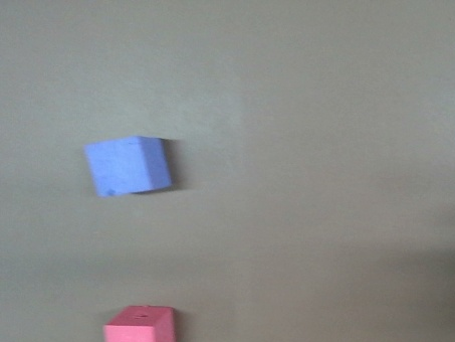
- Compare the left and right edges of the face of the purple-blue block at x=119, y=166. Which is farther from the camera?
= the left edge
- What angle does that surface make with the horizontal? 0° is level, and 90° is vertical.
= 1°
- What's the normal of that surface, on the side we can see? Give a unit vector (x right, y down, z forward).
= [-0.23, 0.07, -0.97]
